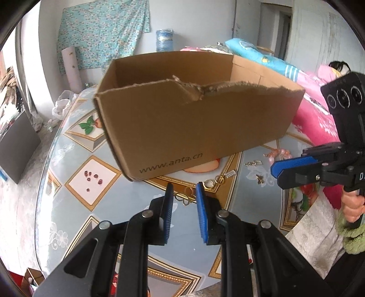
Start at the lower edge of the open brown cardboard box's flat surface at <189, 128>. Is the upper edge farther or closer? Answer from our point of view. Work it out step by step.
Normal (right, down, forward): (0.35, 0.70, -0.62)
Result: closer
